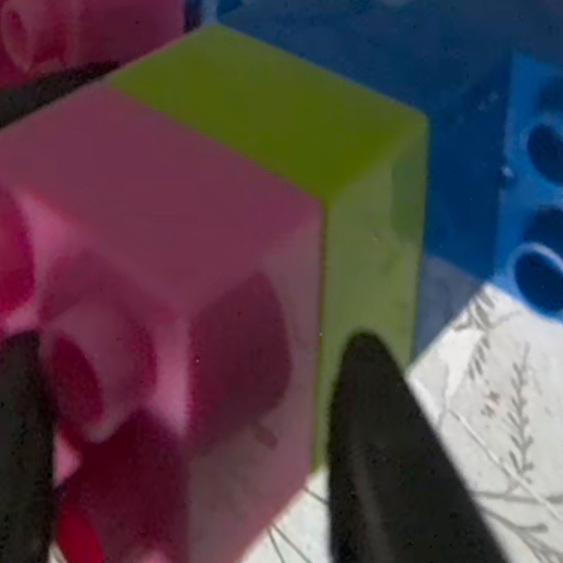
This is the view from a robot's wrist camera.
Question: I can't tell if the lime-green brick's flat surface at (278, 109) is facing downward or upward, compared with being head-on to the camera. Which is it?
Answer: Up

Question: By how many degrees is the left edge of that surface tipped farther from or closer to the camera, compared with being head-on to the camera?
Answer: Closer by 6°

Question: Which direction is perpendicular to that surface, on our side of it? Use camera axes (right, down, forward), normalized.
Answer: (0.06, -0.76, -0.64)

